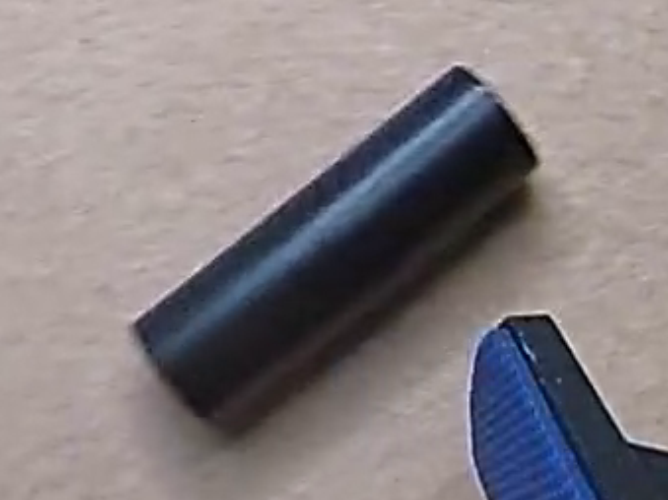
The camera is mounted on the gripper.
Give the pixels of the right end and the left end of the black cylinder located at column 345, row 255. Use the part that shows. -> column 513, row 116 and column 173, row 390
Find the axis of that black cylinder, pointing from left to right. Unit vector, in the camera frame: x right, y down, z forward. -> [0.78, -0.63, -0.01]
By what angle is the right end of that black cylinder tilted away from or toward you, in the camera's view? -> 0 degrees
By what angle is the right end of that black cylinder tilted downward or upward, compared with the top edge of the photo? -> 39 degrees up
